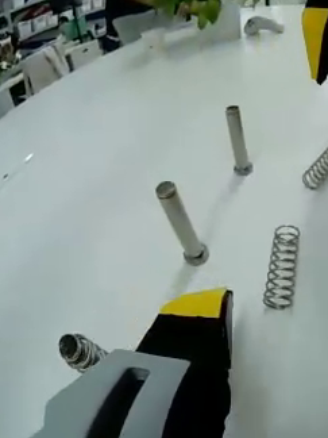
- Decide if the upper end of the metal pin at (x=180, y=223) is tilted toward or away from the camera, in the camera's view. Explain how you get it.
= Ends: upper (x=162, y=182); lower (x=201, y=263)
Axis, lower to upper (right, down, forward): (-0.35, -0.68, -0.64)
Result: Toward
